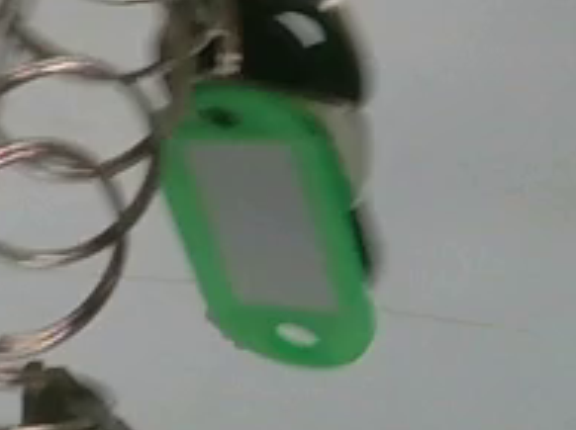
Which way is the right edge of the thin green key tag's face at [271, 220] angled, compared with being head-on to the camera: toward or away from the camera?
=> toward
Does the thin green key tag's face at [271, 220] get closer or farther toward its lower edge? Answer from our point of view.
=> farther
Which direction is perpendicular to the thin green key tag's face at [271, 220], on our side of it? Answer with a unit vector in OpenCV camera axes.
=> (-0.27, 0.71, -0.65)
